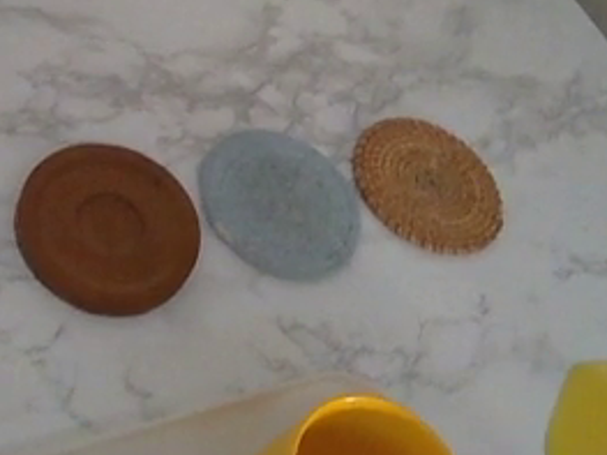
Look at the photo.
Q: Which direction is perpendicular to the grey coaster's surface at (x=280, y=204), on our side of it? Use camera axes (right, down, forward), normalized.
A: (0.41, -0.51, -0.76)
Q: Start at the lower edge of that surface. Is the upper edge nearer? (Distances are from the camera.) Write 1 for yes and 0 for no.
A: 0
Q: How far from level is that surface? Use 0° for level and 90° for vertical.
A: 1 deg
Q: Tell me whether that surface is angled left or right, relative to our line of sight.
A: Right
